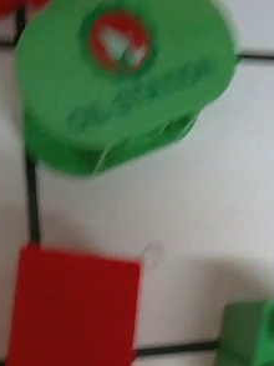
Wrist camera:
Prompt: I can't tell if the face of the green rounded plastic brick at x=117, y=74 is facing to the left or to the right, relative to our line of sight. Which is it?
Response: Right

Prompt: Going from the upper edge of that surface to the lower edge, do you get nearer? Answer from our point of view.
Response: Yes

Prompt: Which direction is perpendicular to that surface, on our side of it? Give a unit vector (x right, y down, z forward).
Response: x=0.22, y=-0.26, z=-0.94

